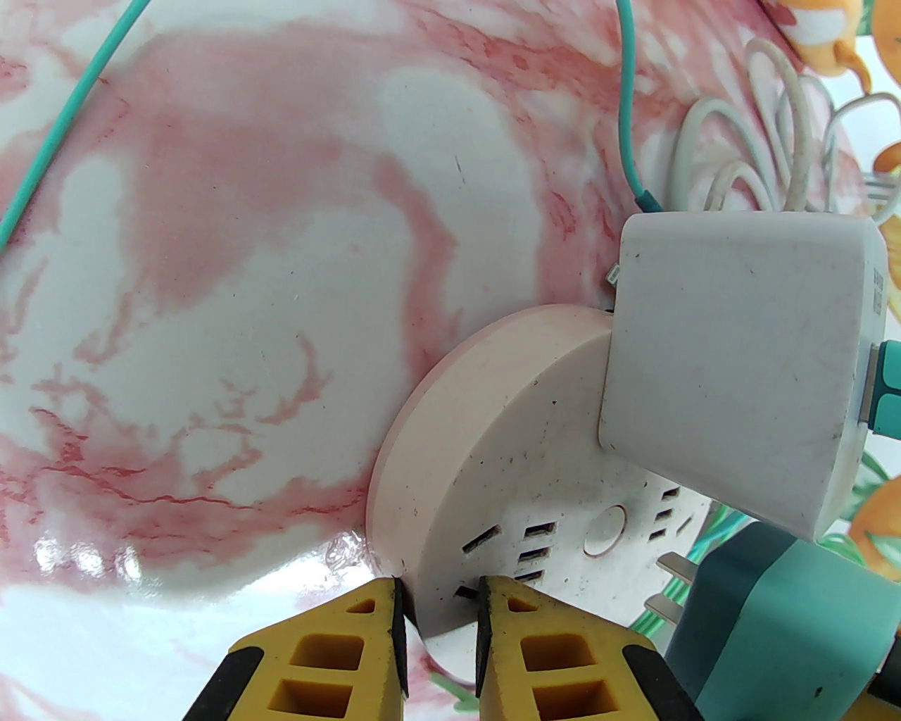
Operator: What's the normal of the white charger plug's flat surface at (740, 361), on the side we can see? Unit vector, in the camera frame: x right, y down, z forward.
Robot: x=-0.87, y=0.06, z=-0.50
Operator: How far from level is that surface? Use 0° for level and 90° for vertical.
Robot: 90 deg
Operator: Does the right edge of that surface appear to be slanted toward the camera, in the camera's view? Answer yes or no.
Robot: Yes
